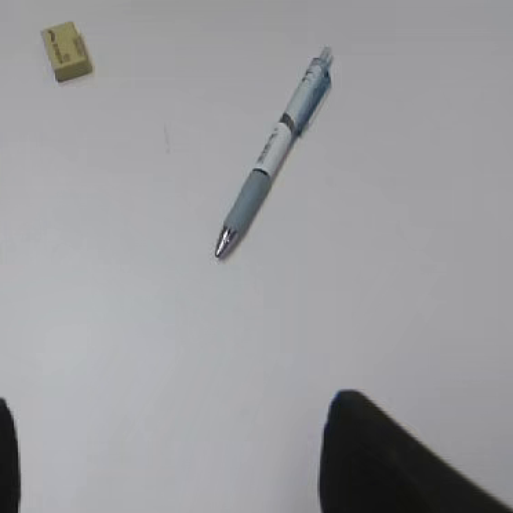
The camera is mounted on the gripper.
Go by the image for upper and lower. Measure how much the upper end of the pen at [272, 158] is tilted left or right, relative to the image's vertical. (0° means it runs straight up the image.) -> right by 29 deg
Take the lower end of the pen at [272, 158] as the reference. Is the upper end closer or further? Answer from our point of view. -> further
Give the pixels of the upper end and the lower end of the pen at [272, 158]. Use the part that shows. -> [332, 49] and [217, 258]
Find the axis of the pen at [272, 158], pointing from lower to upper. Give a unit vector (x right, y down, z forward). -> (0.42, -0.81, 0.41)
